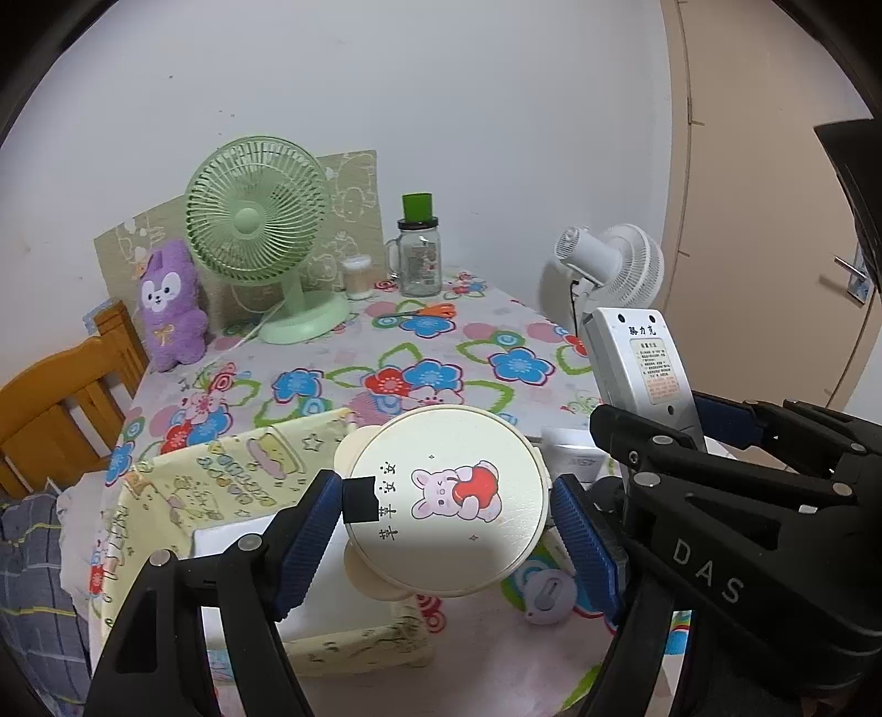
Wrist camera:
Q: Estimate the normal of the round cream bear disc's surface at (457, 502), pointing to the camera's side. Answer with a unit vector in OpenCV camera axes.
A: x=-0.06, y=-0.64, z=-0.77
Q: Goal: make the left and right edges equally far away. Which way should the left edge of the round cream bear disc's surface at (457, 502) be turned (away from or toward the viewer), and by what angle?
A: Turn it toward the viewer by 1 degree
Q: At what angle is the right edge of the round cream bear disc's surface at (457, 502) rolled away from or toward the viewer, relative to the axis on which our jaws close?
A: Toward by 4 degrees
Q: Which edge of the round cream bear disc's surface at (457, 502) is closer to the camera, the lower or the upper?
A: Lower
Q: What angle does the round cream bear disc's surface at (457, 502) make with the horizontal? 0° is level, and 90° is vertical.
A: 17 degrees
